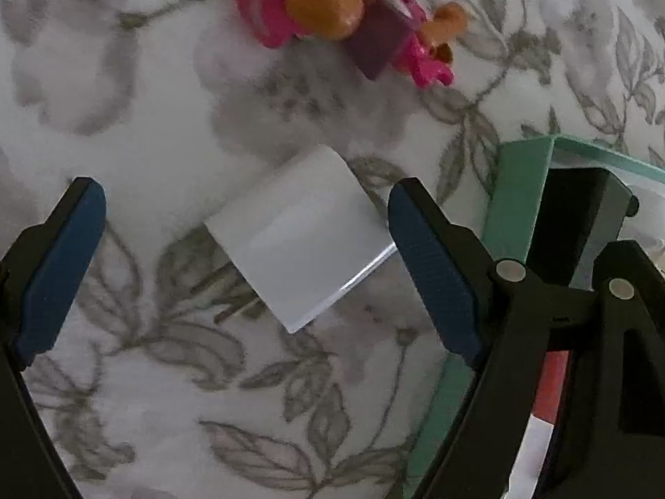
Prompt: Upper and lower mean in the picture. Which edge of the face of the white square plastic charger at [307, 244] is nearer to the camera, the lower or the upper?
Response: The upper edge

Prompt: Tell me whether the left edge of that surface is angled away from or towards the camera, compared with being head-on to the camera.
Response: Towards the camera

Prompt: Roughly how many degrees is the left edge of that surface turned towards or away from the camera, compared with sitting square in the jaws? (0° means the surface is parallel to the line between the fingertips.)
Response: 9° towards the camera

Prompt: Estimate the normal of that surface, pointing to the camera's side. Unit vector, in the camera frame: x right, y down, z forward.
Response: x=0.36, y=0.22, z=-0.91

